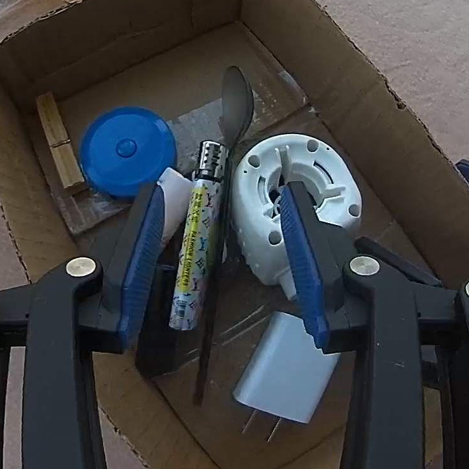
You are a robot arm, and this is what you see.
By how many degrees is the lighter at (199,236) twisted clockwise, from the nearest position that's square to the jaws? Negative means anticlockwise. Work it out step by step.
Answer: Ends: upper (216,141); lower (183,330)
Axis, lower to upper (right, down, forward): [0.14, -0.98, 0.14]
Fingers: [-0.04, -0.59, 0.81]
Result: 12
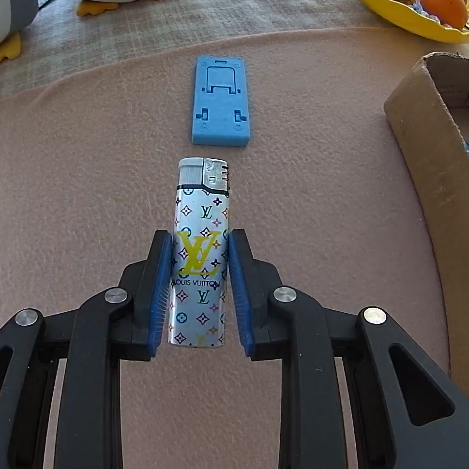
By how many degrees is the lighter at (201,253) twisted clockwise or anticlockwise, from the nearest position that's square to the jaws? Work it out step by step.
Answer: Ends: upper (201,158); lower (200,347)
Axis, lower to upper (right, down, forward): [-0.01, -1.00, 0.08]
Fingers: [-0.12, -0.49, 0.87]
Result: 0 degrees
